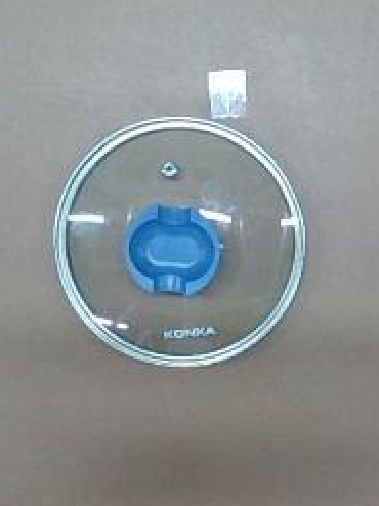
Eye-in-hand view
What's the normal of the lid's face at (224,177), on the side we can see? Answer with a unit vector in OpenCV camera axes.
(-0.06, 0.08, -0.99)
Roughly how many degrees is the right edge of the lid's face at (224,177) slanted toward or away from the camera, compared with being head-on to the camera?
1° toward
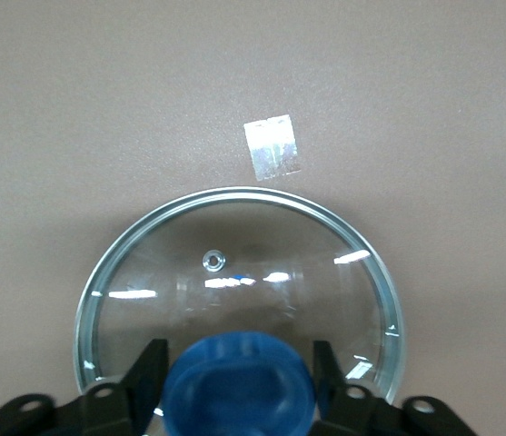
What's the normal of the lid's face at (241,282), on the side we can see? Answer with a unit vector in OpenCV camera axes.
(0.03, 0.07, -1.00)
